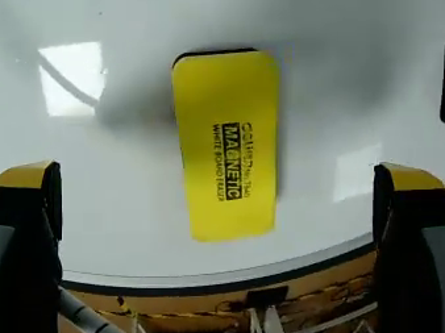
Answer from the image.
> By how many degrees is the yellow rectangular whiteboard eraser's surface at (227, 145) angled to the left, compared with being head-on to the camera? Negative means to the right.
-8
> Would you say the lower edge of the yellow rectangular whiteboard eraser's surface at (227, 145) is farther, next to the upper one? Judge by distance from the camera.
Yes
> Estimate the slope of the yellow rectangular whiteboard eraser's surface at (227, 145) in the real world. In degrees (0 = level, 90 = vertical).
3°
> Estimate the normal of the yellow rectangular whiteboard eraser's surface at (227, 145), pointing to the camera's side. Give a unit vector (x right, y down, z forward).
x=0.11, y=0.45, z=-0.89
